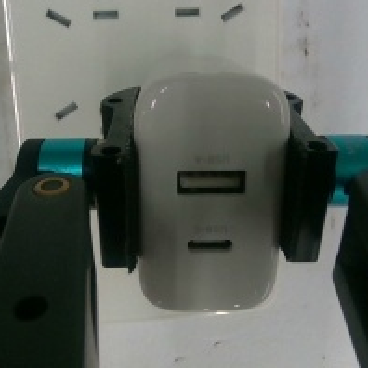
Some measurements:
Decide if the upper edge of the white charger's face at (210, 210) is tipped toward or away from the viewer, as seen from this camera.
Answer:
toward the viewer
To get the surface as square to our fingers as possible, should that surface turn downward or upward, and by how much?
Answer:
turn it 2 degrees downward
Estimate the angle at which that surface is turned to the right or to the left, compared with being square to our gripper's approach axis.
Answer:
0 degrees
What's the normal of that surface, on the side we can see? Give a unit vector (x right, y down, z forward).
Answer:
(0.04, 0.36, -0.93)
